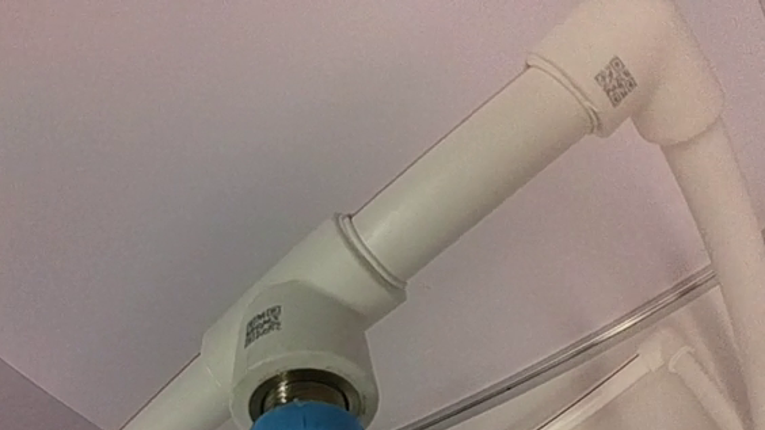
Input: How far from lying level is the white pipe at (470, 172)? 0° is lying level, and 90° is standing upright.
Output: 0 degrees
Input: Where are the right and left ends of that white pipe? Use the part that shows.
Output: (568, 89) and (374, 256)
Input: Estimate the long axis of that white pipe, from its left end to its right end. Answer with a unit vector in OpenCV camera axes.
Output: (0.74, -0.66, -0.14)
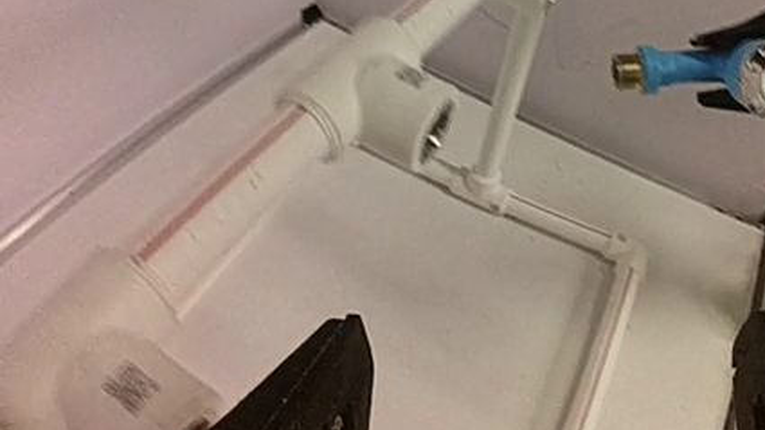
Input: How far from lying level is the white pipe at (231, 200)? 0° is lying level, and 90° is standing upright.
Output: 3 degrees
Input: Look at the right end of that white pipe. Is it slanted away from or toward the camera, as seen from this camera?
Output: Away
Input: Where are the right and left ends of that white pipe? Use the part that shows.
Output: (313, 121) and (150, 281)
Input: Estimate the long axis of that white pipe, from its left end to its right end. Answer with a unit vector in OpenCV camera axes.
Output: (0.55, -0.68, 0.49)
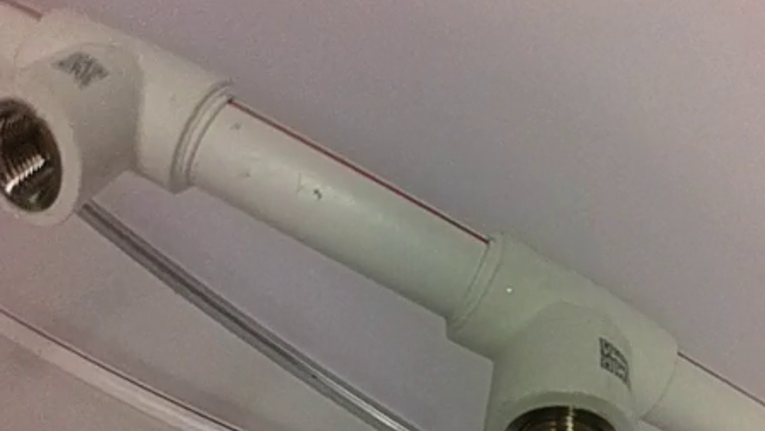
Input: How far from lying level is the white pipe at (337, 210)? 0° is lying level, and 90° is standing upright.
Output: 3 degrees
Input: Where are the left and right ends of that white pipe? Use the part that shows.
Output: (205, 131) and (469, 289)
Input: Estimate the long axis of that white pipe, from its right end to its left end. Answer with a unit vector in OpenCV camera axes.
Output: (-0.85, -0.52, 0.01)
